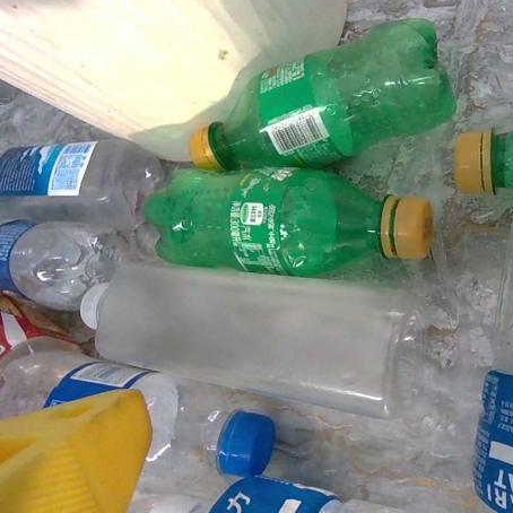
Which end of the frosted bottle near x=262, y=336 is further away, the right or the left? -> left
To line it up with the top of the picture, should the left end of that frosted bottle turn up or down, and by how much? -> turn it down by 9 deg
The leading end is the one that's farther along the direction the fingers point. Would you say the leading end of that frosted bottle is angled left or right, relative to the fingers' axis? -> left
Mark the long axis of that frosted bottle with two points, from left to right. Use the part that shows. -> x=81, y=306 and x=422, y=361
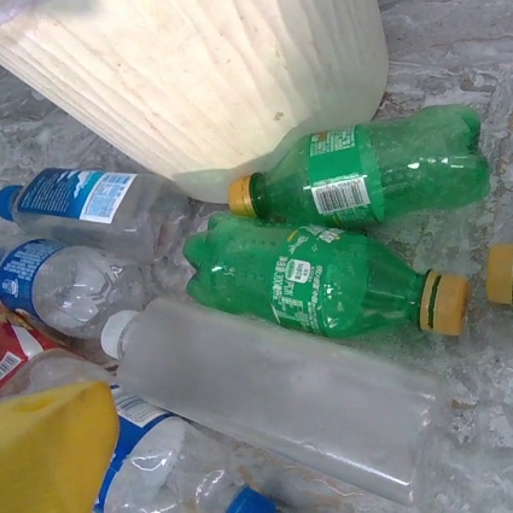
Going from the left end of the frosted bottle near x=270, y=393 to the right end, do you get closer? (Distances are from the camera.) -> yes
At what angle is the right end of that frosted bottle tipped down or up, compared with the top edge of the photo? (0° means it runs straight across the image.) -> down by 20 deg
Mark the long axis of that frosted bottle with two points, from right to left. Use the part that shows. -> x=435, y=454 and x=103, y=330
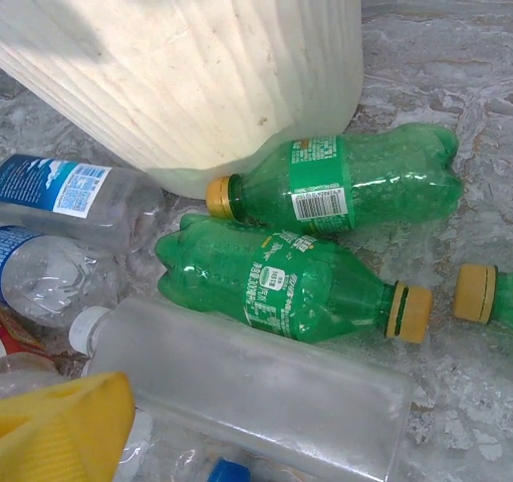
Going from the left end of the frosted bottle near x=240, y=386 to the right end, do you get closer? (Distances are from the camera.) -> yes
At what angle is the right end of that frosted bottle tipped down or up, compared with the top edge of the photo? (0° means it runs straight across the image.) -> down by 23 deg
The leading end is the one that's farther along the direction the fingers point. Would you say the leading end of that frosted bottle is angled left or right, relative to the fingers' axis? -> left
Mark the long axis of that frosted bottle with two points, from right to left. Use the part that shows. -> x=398, y=452 and x=78, y=316
